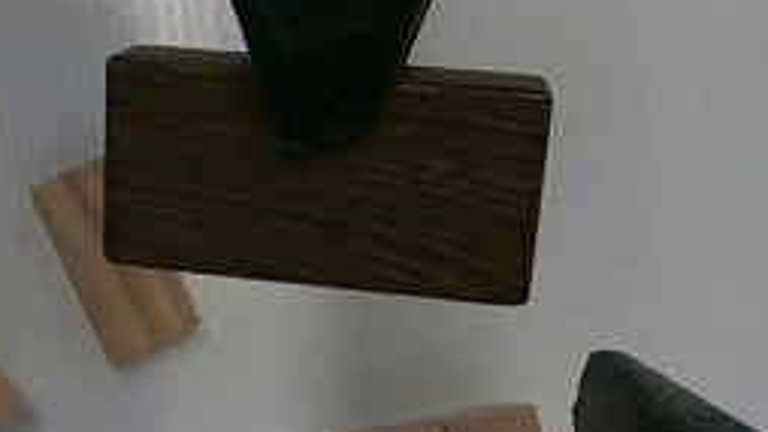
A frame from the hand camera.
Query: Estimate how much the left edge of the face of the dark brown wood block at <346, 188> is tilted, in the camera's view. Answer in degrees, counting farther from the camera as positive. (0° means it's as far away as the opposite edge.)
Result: 4
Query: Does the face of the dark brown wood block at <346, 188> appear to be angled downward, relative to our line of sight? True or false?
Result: true
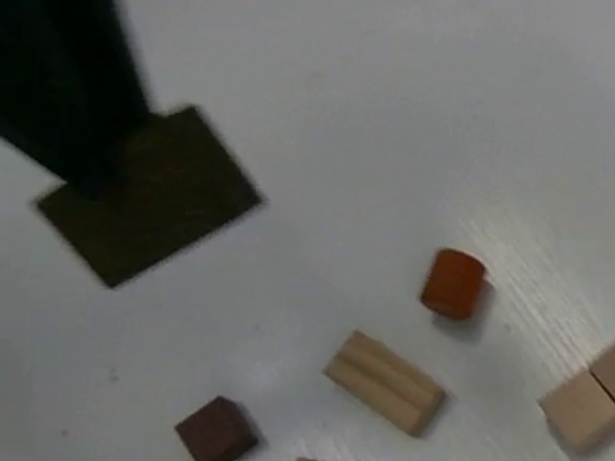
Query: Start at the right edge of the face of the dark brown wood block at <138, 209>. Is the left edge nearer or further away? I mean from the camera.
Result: further away
